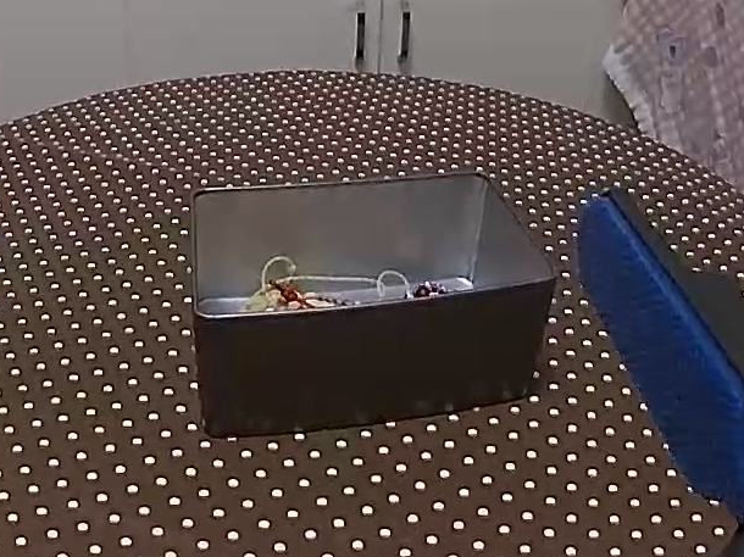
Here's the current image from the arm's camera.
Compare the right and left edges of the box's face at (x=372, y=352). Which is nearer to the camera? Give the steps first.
Normal (right, down, forward): (0.22, 0.59, -0.78)
Result: The left edge.

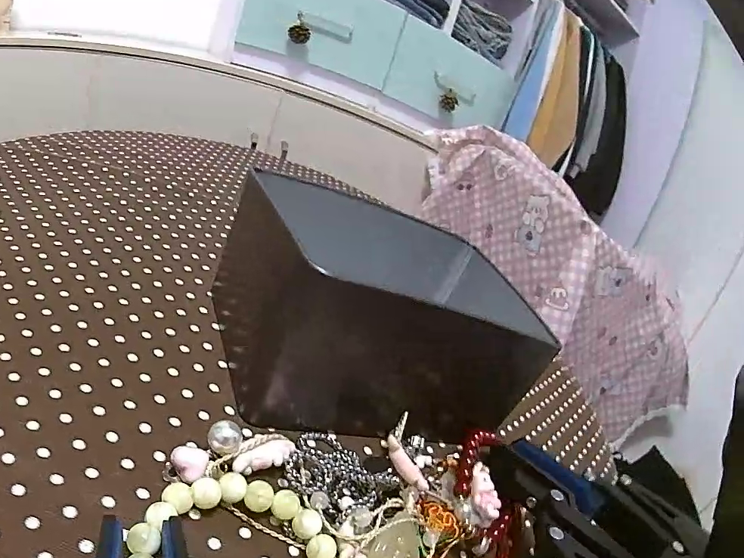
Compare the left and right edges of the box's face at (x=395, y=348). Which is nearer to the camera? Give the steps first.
Normal (right, down, forward): (0.39, 0.53, -0.75)
Result: The left edge.

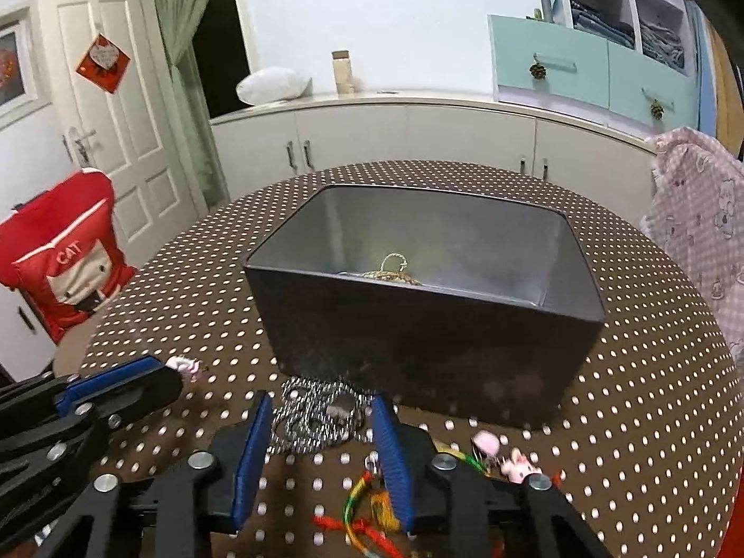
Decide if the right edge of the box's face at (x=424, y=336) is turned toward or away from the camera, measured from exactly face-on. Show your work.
Normal (right, down, forward): (-0.28, 0.56, -0.78)
Result: Toward the camera.

